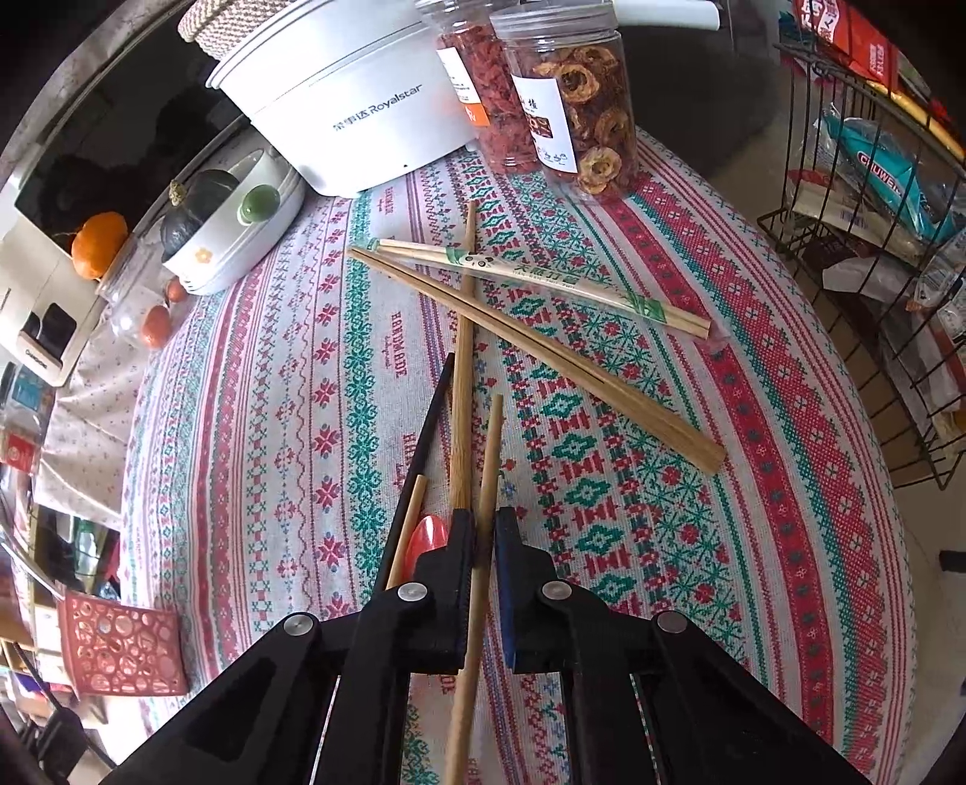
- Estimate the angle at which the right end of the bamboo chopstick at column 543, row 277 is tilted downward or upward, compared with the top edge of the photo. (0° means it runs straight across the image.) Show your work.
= Ends: right column 709, row 332; left column 370, row 246
Result: 14° down
